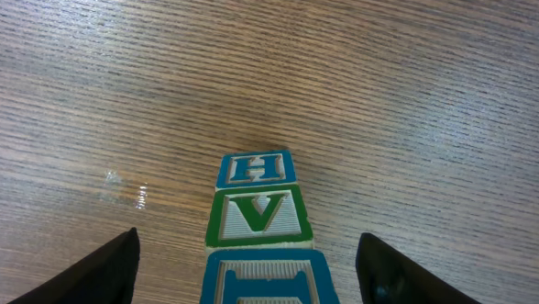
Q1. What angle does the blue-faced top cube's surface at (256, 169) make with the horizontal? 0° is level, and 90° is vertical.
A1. 89 degrees

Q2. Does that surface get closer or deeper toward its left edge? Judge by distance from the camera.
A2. deeper

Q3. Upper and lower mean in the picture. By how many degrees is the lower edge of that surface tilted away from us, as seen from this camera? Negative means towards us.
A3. -61

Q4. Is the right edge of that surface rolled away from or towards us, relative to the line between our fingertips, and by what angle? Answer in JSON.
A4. {"direction": "towards", "degrees": 9}

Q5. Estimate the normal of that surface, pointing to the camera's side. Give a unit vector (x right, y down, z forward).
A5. x=-0.12, y=-0.90, z=-0.43

